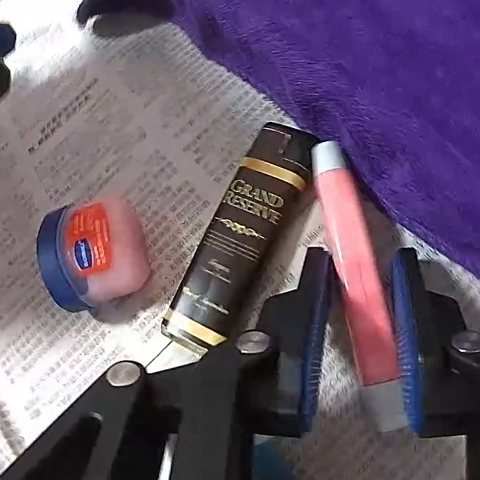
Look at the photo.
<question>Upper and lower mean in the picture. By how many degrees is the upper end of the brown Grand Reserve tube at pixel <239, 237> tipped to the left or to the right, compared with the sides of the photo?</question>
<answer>To the right by 28°</answer>
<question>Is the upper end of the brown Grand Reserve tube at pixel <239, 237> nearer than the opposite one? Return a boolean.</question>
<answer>False</answer>
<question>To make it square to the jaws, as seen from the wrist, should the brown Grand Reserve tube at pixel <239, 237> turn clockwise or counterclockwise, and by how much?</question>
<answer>Turn it counterclockwise by 30°</answer>
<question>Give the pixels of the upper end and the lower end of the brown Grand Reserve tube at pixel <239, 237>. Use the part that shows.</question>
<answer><300, 128> and <183, 347></answer>
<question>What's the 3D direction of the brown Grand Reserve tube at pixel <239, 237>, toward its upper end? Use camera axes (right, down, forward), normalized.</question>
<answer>(0.47, -0.87, 0.18)</answer>
